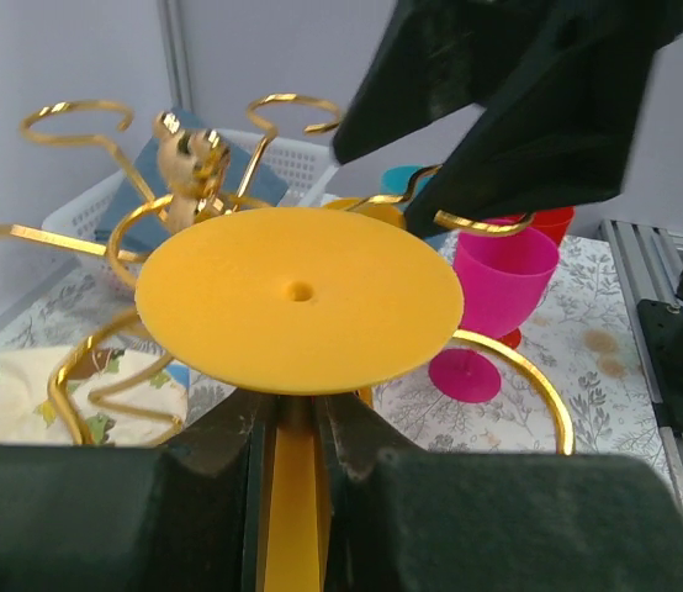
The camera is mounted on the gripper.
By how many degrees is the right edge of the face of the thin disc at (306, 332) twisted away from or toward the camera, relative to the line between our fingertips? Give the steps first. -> Normal (right, down, forward): (0.09, -0.82, -0.56)
Line between the fingertips: (1.00, 0.00, 0.09)
Result: 2° away from the camera
